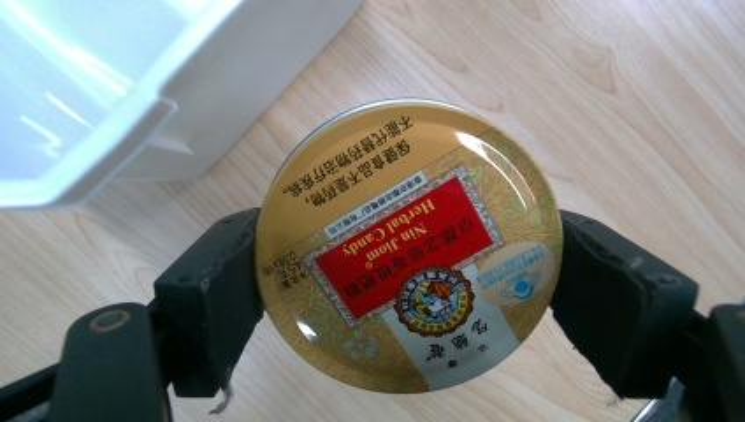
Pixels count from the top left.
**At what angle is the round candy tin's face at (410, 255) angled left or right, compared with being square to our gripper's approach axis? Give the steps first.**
Normal (right, down, forward): (0.00, 0.17, -0.99)
Fingers: (-0.01, -0.31, 0.95)
Result: 0°

